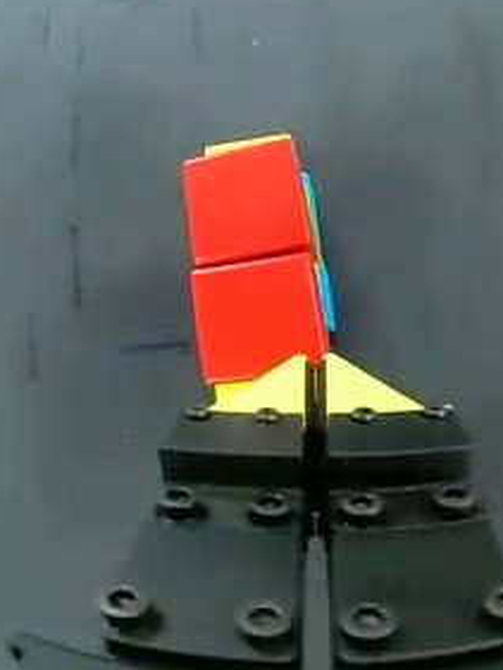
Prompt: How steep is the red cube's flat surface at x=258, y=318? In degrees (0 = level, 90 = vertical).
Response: 4 degrees.

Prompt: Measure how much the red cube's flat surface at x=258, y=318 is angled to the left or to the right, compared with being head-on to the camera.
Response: 8 degrees to the left.

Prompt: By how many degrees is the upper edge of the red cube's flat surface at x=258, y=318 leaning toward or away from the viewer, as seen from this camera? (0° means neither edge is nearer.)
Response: 3 degrees away from the viewer.

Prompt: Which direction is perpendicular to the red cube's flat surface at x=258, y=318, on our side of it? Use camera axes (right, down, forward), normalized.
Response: (-0.16, -0.01, -0.99)

